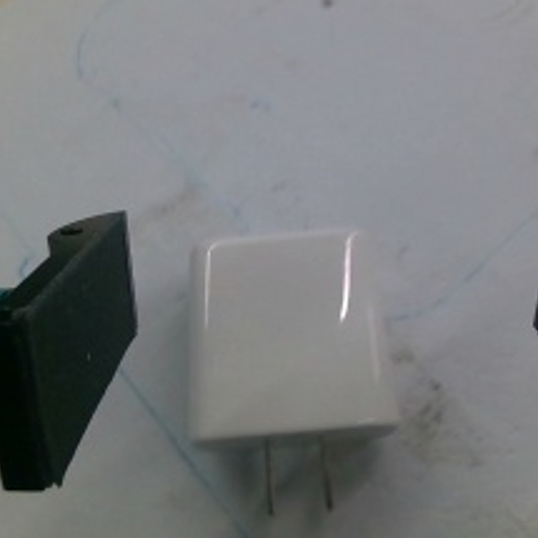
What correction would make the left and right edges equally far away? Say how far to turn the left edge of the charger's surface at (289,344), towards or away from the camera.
Turn it towards the camera by 2°
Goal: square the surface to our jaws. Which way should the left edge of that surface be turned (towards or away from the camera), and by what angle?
Turn it towards the camera by 2°
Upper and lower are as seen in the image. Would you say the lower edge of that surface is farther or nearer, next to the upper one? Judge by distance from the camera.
Nearer
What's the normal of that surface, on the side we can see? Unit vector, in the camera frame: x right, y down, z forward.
[-0.07, -0.42, -0.90]
